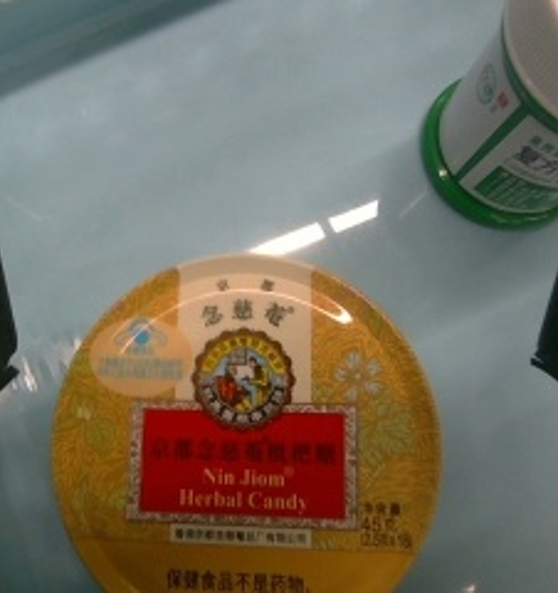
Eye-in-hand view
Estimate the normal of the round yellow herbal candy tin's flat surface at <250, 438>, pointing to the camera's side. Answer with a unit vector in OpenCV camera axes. (0.02, -0.17, -0.99)
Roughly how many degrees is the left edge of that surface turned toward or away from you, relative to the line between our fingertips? 3 degrees away from me
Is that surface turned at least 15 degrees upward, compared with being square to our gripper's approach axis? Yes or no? yes
